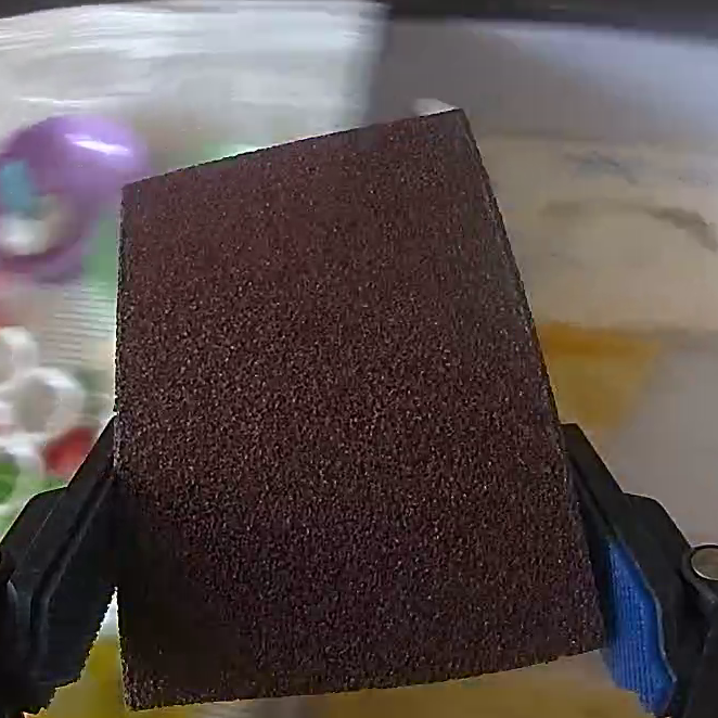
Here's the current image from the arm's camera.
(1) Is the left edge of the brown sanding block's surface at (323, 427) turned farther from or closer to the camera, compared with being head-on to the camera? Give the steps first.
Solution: Normal (right, down, forward): [-0.12, -0.43, -0.90]
Result: Farther from the camera.
